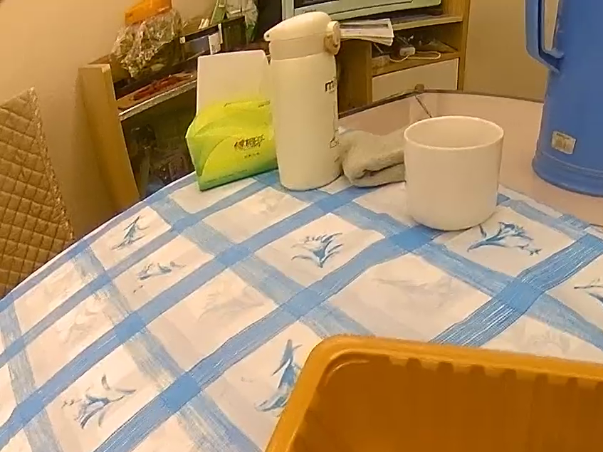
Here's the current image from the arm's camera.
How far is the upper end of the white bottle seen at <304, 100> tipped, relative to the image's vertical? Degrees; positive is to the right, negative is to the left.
-2
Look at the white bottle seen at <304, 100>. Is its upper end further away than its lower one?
no
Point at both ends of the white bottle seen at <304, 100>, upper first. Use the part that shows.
<303, 13> and <310, 188>
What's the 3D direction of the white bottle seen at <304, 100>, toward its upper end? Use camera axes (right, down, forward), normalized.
x=-0.15, y=-0.88, z=-0.46
